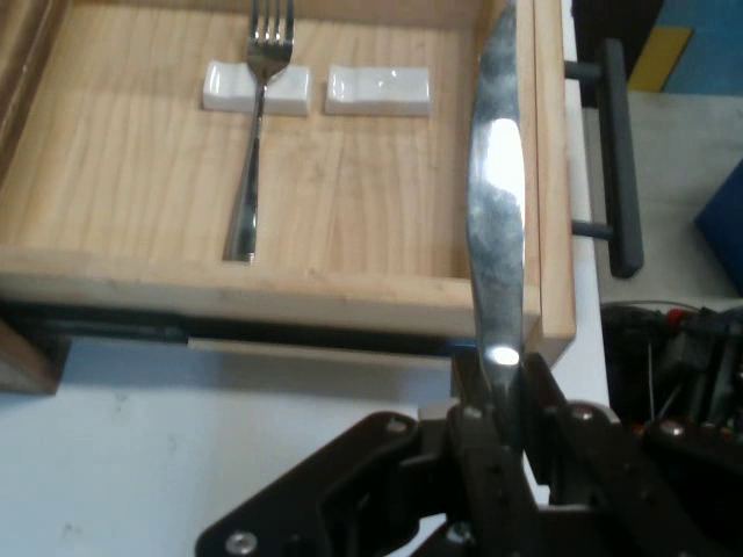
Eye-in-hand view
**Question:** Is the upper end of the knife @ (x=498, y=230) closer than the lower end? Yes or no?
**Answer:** No.

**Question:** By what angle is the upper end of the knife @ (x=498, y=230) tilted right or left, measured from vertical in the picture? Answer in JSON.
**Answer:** {"direction": "left", "degrees": 1}

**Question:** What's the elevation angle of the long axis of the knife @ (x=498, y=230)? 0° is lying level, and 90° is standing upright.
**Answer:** 18 degrees.

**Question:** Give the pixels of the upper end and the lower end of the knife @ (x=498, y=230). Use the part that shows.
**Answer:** (x=497, y=1) and (x=501, y=449)

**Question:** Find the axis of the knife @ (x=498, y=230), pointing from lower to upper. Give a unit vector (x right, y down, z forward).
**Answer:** (0.01, -0.99, 0.11)

